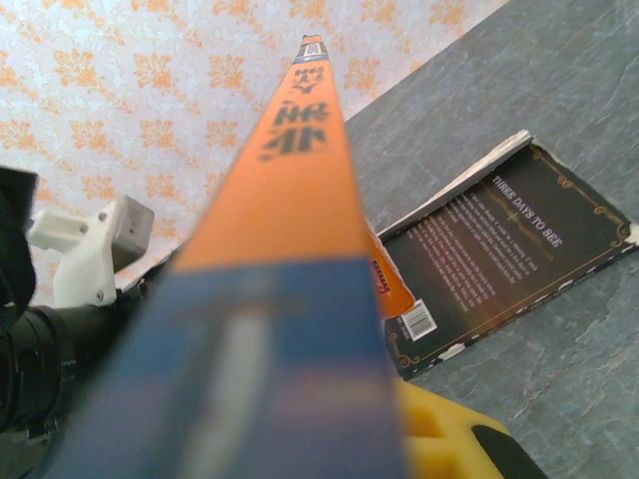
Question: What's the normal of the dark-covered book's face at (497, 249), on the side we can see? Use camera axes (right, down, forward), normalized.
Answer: [-0.57, -0.43, -0.70]

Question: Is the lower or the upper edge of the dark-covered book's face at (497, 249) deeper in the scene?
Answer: upper

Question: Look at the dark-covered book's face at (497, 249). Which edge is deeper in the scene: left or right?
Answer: left

